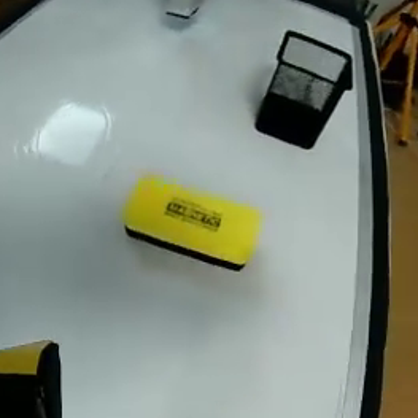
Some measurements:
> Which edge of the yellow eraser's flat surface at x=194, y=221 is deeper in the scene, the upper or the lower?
The upper edge
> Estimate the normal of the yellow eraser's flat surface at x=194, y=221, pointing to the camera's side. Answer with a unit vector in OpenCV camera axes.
[0.09, -0.44, -0.89]
